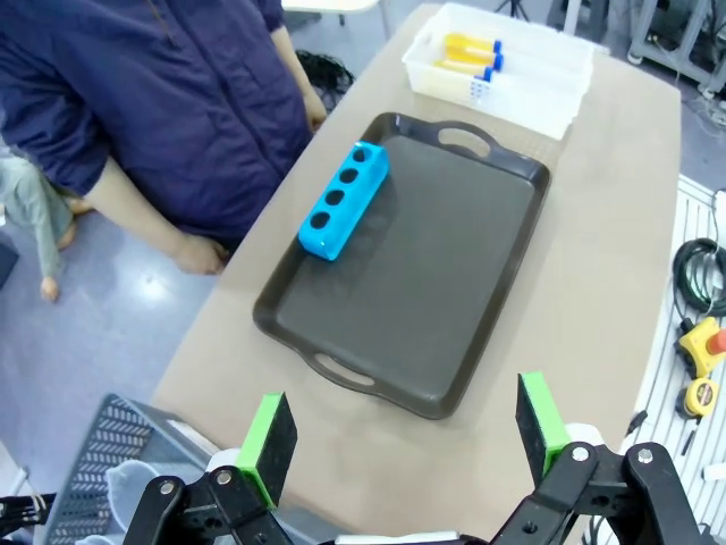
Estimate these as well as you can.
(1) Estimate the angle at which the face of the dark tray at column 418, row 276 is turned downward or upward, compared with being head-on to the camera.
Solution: upward by 22°
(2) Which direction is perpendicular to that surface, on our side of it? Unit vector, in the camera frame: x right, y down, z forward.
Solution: [-0.15, -0.38, -0.91]
